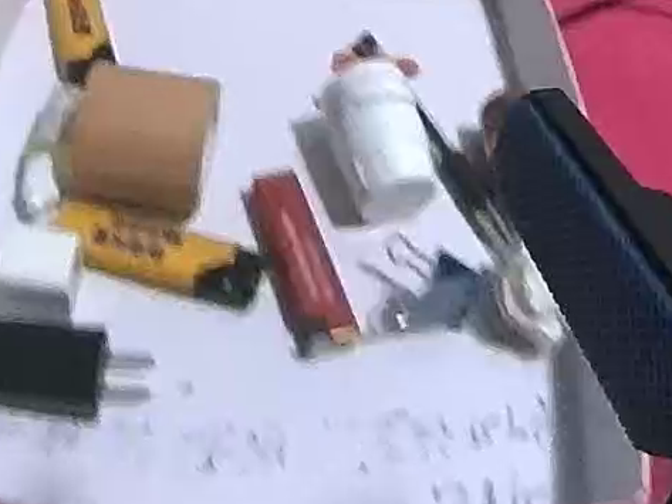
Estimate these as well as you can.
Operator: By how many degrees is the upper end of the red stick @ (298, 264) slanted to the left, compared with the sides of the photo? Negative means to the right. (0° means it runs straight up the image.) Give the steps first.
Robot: Ends: upper (263, 174); lower (332, 353)
Result: 21
